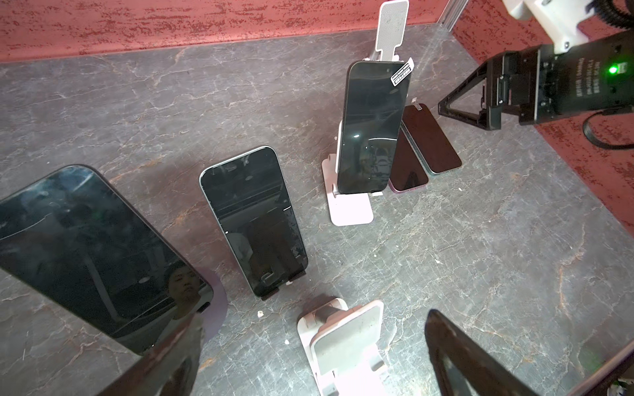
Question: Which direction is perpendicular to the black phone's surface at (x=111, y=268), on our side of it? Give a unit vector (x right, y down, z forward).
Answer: (0.56, 0.18, -0.81)

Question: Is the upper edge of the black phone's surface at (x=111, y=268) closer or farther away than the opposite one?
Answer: closer

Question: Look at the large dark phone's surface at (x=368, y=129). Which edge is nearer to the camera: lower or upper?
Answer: upper

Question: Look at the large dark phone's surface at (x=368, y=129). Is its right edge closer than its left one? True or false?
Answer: false

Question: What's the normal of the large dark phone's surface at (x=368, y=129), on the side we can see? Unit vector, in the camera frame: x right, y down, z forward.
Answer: (0.19, 0.52, -0.83)

